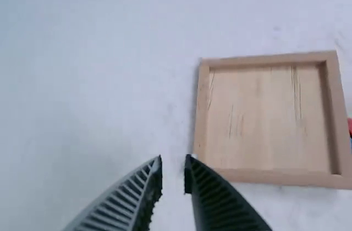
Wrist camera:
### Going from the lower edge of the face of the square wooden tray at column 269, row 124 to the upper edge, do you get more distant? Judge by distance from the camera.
yes

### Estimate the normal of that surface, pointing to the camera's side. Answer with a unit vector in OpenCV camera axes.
x=-0.20, y=-0.35, z=-0.92

